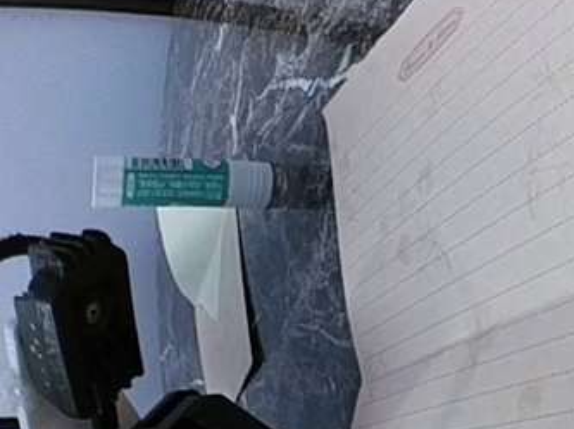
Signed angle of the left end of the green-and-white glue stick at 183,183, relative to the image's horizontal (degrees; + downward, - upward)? -2
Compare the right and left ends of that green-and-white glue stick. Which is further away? the right end
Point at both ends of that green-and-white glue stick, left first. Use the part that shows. 94,182 and 272,187
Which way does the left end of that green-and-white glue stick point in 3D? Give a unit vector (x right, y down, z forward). [-0.95, -0.04, -0.31]
